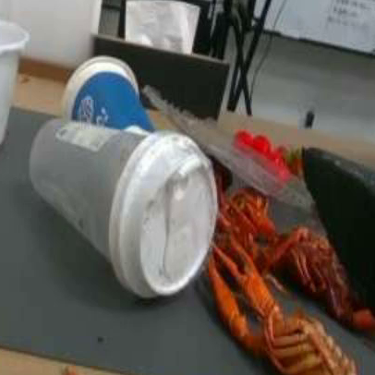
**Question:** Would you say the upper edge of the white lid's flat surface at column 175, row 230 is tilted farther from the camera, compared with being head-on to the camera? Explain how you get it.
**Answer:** Normal (right, down, forward): x=0.74, y=0.27, z=-0.62
Result: no

